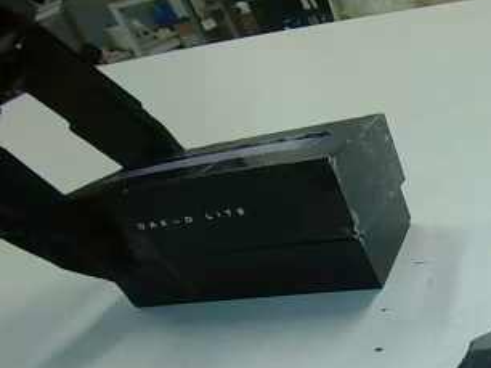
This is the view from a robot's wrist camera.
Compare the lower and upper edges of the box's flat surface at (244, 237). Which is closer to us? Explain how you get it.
Normal (right, down, forward): x=-0.50, y=0.38, z=-0.78
Result: the upper edge
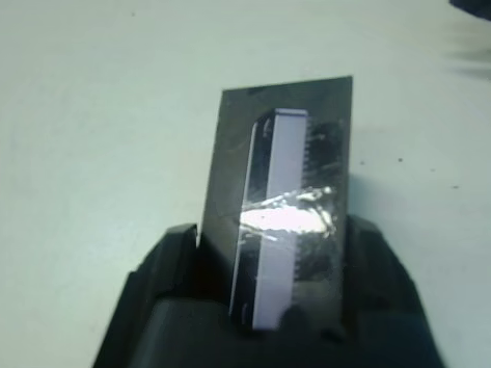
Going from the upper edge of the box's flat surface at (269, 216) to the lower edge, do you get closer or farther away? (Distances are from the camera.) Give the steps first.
Normal (right, down, forward): x=-0.26, y=-0.48, z=-0.84
Result: closer
